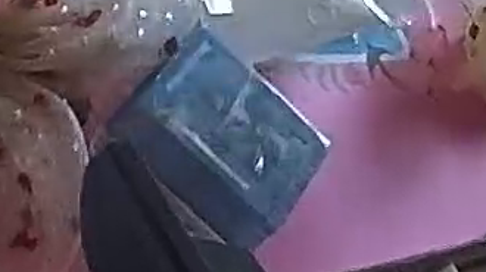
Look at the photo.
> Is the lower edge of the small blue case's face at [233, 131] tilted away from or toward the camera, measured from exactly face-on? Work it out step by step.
Normal (right, down, forward): (0.49, -0.40, -0.77)
Result: Toward the camera
